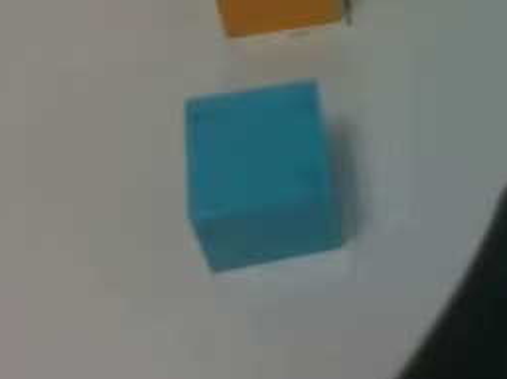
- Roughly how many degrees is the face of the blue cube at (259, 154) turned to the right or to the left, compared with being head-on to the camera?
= Left by 7 degrees
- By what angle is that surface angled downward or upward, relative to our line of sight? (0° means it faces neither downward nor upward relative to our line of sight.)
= Up by 29 degrees
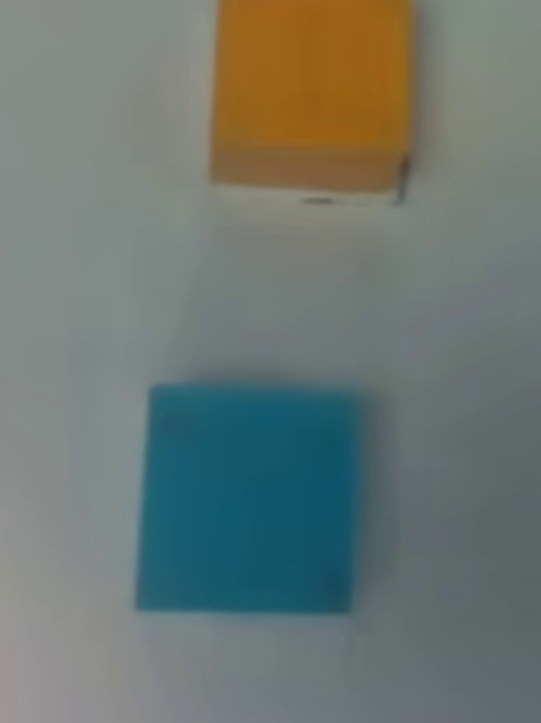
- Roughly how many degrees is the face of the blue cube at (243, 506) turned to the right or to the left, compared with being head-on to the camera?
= Right by 4 degrees
